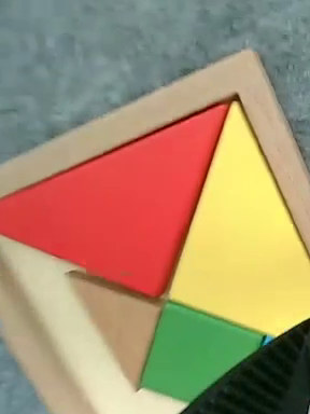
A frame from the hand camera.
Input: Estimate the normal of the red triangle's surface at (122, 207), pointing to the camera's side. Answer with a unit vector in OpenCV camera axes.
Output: x=-0.36, y=0.12, z=-0.92
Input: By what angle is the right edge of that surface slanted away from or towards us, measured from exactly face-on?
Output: 25° towards
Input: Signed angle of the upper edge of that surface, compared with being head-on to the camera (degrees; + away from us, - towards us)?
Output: -8
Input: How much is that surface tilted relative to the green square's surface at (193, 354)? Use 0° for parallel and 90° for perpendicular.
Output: 1°
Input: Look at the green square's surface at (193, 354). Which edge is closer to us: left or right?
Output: right
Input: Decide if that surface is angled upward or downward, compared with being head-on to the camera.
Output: down
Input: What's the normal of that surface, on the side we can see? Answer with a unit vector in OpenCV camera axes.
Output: x=-0.36, y=0.14, z=-0.92
